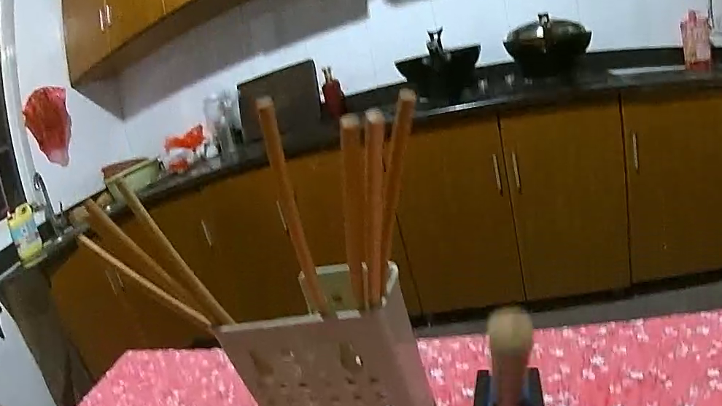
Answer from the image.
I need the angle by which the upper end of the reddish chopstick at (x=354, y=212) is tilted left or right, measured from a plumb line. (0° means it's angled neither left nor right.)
11 degrees right
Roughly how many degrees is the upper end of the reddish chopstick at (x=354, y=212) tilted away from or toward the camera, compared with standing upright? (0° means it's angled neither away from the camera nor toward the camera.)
28 degrees toward
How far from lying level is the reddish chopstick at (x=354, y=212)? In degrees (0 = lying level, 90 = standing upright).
60 degrees
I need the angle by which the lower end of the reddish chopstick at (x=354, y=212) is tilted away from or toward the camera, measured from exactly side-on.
45 degrees away
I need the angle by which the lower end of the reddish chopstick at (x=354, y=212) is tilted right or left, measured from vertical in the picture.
2 degrees right
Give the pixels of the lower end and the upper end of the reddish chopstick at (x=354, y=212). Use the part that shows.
(x=360, y=310) and (x=354, y=114)
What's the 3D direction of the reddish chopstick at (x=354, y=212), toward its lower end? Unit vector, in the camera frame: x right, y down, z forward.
(0.02, 0.75, 0.66)
